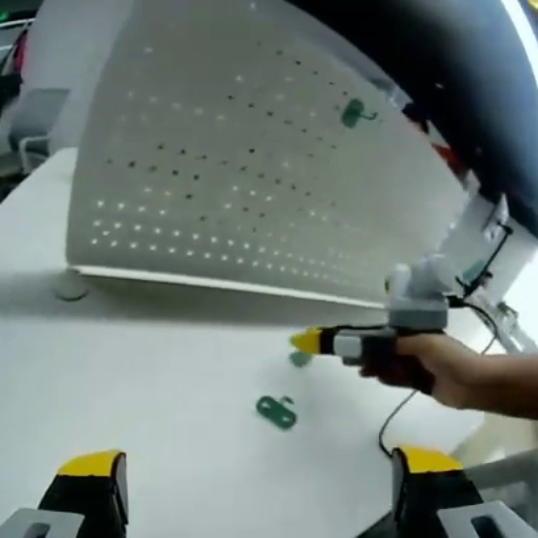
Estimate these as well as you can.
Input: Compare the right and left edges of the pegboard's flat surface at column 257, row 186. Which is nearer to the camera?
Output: left
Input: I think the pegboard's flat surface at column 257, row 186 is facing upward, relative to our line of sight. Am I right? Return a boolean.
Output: false
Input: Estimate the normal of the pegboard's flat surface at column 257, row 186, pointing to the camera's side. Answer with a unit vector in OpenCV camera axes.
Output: (0.39, 0.58, -0.72)
